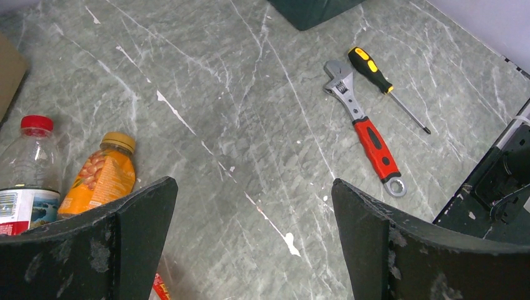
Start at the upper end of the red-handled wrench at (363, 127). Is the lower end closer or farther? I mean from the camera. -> closer
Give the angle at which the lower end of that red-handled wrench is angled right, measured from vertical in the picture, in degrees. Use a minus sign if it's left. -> 28
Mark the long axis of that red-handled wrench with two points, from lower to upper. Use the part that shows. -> (400, 196) and (328, 60)
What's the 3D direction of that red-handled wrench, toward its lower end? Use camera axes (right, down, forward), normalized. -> (0.33, 0.88, -0.33)
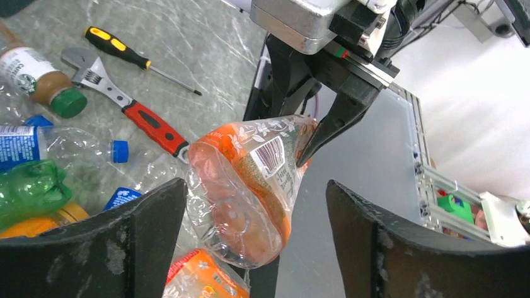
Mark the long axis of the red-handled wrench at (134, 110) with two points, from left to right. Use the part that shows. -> (62, 50) and (192, 158)
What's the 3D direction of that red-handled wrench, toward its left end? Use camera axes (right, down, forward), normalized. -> (-0.76, -0.65, -0.10)
